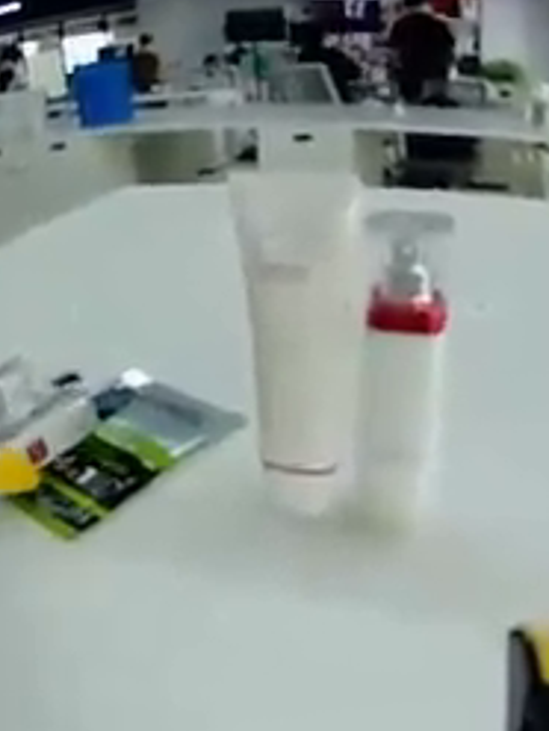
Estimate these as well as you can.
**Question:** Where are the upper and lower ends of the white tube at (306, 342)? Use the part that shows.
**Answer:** (297, 171) and (308, 514)

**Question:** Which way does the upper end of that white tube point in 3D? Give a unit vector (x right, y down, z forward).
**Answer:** (-0.05, -0.91, -0.42)

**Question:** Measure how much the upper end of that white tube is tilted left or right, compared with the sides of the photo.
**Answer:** left by 2°

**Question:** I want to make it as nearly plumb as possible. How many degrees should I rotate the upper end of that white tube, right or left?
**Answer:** turn it right by 1°

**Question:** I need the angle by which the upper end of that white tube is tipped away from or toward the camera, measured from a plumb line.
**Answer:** away by 3°

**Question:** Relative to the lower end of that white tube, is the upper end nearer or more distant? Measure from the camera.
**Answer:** nearer

